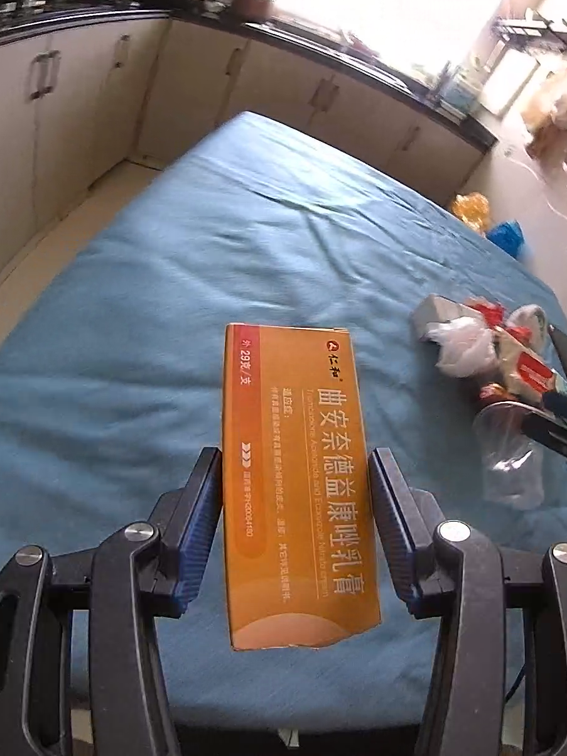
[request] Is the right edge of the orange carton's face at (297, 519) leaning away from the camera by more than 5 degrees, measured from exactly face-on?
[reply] yes
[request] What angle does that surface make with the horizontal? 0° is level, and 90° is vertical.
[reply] 11 degrees
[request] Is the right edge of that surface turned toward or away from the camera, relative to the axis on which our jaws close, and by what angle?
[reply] away by 14 degrees
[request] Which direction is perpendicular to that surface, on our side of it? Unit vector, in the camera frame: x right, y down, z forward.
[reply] x=0.22, y=-0.47, z=-0.86
